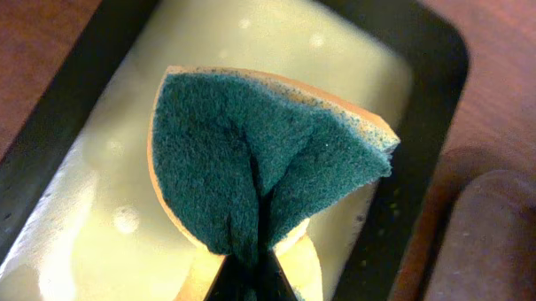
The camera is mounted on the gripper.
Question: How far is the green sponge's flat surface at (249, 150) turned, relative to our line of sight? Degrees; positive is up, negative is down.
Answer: 3

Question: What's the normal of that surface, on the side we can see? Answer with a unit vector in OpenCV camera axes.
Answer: (0.02, -0.05, -1.00)

